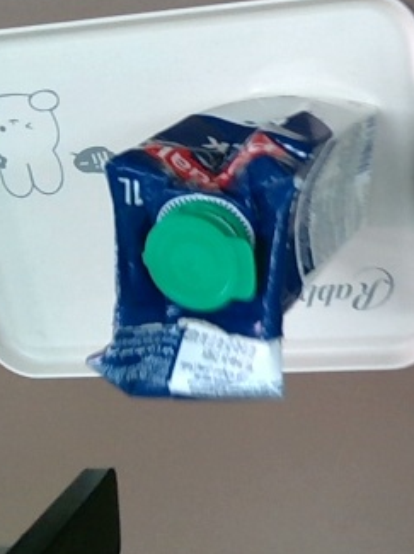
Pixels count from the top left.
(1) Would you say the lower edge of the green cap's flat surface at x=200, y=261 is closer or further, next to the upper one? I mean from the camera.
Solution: Further
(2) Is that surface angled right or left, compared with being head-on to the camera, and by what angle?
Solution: Left by 22°
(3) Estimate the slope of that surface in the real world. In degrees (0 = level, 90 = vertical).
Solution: 4°
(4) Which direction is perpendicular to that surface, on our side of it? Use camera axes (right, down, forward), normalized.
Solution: x=-0.35, y=0.30, z=-0.89
